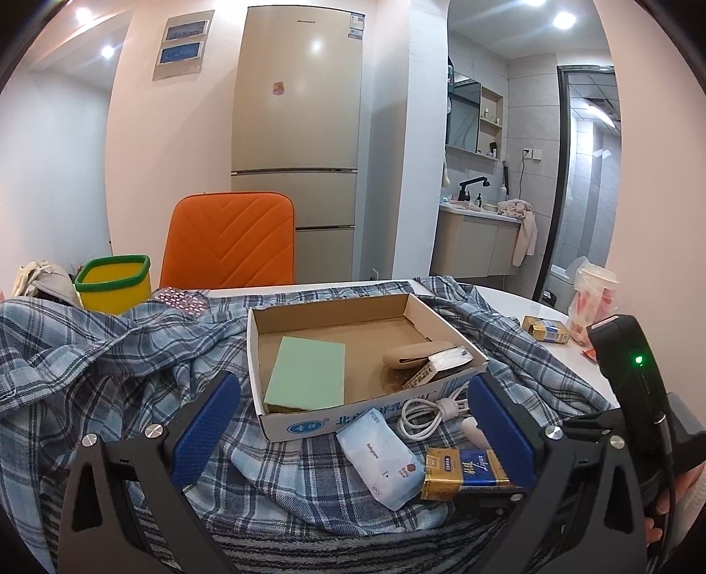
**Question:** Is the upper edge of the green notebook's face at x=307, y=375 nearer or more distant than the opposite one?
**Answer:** More distant

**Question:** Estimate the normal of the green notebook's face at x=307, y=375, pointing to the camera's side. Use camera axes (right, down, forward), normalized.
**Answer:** [0.17, -0.87, -0.47]

